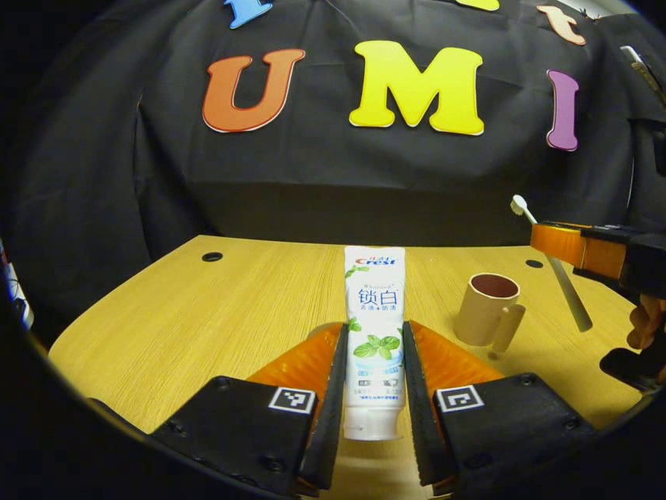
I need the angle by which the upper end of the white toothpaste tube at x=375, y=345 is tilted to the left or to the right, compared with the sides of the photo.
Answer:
To the right by 2°
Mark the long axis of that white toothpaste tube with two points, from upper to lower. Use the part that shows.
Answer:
x=377, y=246 and x=372, y=440
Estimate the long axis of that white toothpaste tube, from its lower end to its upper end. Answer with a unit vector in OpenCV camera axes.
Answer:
(0.09, -0.93, 0.35)
